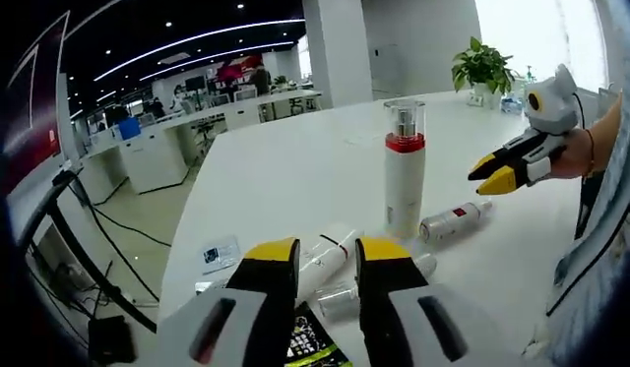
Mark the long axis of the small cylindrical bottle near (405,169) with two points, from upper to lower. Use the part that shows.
(402,99) and (401,238)
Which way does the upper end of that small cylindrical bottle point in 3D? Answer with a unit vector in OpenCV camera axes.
(-0.15, -0.89, -0.43)
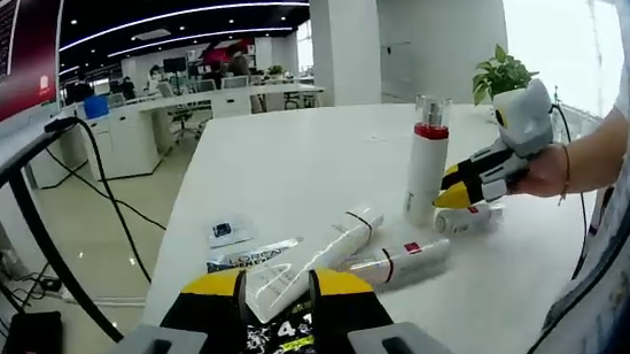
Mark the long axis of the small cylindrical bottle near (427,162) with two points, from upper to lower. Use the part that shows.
(434,97) and (413,225)
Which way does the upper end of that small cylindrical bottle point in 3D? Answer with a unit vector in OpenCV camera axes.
(0.03, -0.92, -0.38)
